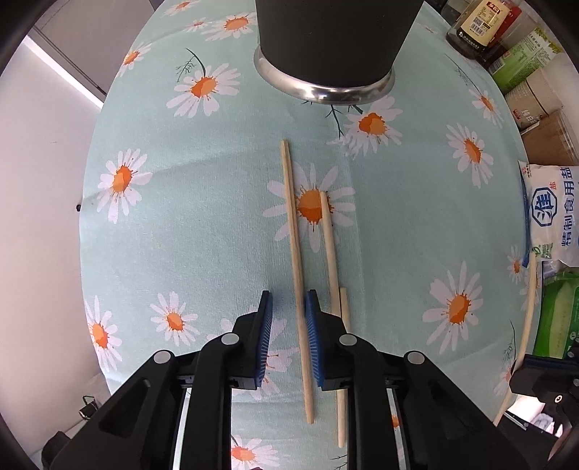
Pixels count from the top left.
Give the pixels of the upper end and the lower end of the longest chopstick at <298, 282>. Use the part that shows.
<284, 139> and <310, 423>
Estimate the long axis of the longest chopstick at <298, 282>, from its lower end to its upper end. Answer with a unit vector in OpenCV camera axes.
[-0.09, -0.99, 0.09]
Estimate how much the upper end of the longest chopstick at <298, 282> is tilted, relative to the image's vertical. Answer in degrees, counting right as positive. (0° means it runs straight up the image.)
-5
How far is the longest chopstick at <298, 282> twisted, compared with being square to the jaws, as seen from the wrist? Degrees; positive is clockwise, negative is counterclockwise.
-6
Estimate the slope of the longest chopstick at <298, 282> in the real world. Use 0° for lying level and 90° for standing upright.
0°.
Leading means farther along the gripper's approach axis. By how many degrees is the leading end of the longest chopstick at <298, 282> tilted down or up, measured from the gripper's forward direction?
71° up.
